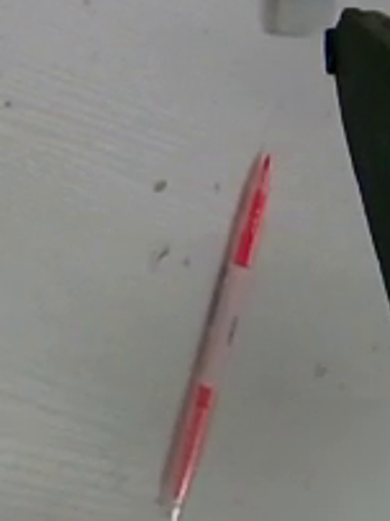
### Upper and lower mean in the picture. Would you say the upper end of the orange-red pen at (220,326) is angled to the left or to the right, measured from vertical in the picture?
to the right

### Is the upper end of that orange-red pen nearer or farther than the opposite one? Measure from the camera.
nearer

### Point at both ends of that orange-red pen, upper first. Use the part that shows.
(267,152) and (168,518)

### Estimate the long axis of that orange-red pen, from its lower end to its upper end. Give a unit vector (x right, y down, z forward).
(0.28, -0.94, -0.19)

